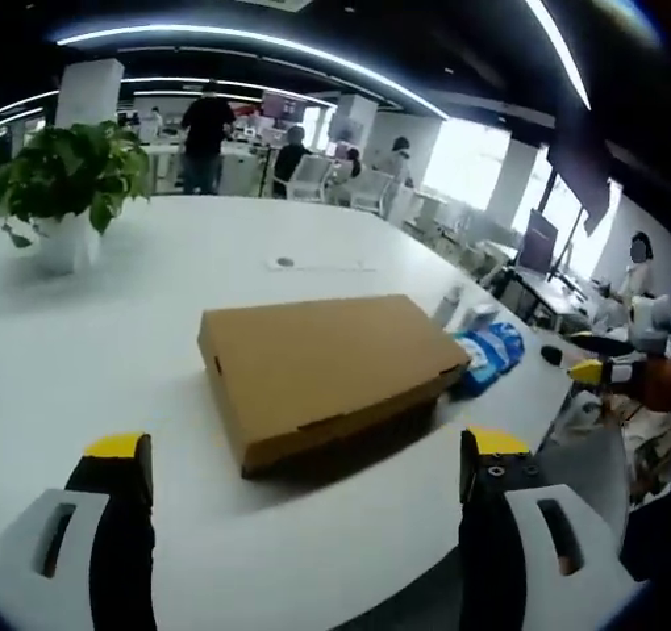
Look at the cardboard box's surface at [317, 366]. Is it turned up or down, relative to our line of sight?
up
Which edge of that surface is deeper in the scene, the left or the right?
right
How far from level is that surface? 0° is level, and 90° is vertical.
2°
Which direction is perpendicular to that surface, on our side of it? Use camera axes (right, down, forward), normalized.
x=0.28, y=-0.77, z=-0.58
